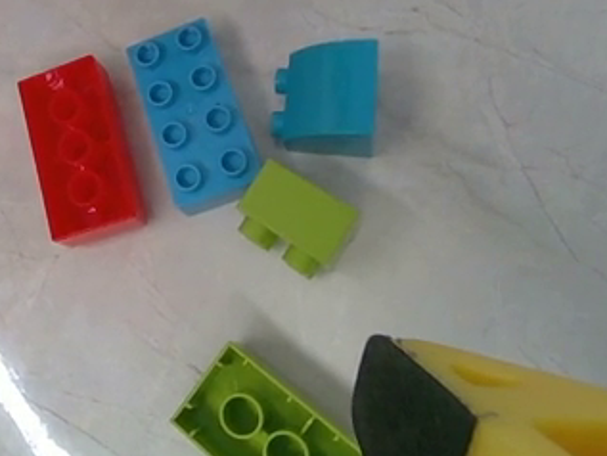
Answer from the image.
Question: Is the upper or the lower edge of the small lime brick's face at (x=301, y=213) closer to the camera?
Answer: the lower edge

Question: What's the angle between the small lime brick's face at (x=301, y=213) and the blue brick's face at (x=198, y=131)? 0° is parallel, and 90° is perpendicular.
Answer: 0°

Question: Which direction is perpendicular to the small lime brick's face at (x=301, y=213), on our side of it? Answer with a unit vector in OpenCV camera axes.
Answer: [-0.07, -0.15, -0.99]

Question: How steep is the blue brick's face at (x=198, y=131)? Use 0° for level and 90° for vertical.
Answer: 1°

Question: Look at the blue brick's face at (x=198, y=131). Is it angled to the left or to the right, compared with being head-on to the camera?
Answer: to the left

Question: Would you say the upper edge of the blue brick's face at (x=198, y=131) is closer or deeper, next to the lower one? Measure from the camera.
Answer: deeper

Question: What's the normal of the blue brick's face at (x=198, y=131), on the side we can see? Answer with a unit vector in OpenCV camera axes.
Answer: [-0.07, -0.15, -0.99]

